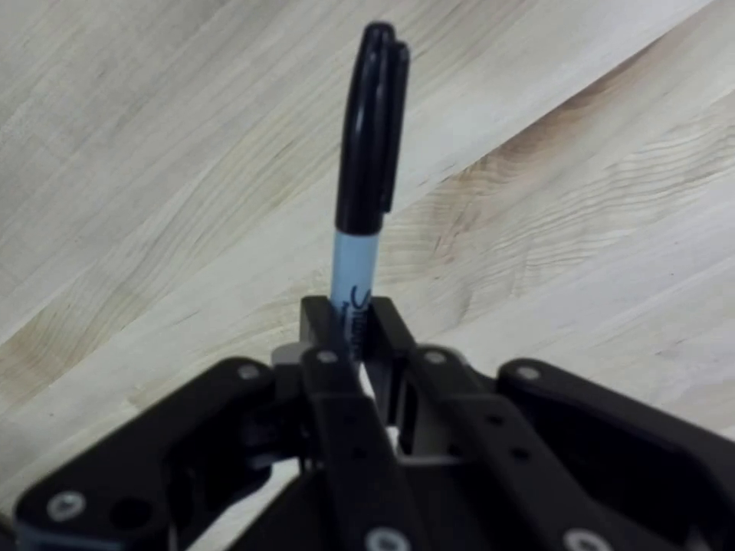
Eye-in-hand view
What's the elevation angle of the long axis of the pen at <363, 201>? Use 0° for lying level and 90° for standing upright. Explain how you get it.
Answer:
Ends: upper <386, 22>; lower <342, 363>
Axis, lower to upper (right, down, forward): [0.13, -0.90, -0.42]
Up: [0.08, 0.56, -0.83]
Result: 8 degrees
